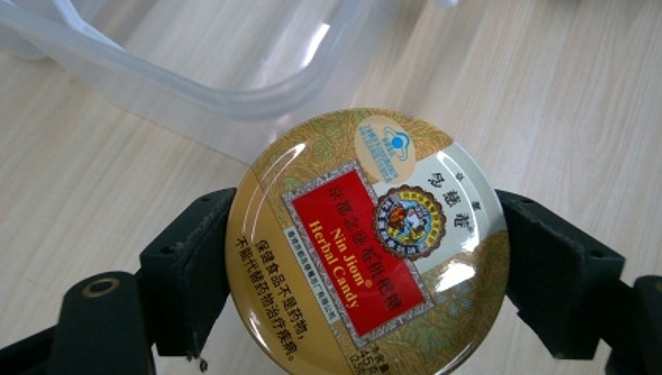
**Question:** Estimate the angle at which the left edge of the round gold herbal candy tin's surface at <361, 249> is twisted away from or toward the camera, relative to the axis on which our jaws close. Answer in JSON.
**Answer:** {"direction": "none", "degrees": 0}

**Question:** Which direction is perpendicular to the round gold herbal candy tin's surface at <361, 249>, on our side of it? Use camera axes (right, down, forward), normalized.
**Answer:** [-0.01, -0.16, -0.99]

